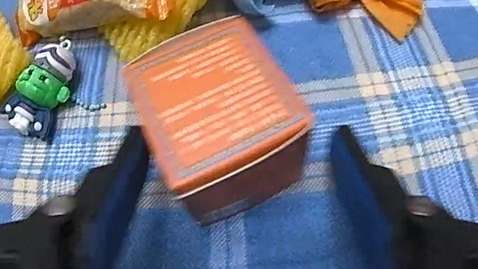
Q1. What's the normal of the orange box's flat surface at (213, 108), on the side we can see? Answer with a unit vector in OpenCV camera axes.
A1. (-0.07, -0.44, -0.90)

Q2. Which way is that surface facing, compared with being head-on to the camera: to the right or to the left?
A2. to the left

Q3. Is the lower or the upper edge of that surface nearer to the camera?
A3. the lower edge

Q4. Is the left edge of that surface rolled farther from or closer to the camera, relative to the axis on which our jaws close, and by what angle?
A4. farther from the camera by 4 degrees

